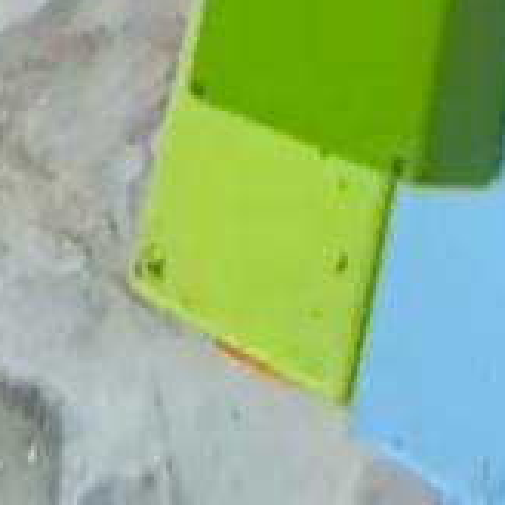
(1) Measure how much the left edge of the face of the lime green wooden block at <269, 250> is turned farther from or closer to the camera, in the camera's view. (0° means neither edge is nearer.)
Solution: farther by 35°
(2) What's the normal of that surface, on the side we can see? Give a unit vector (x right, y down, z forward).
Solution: [-0.58, -0.01, -0.81]
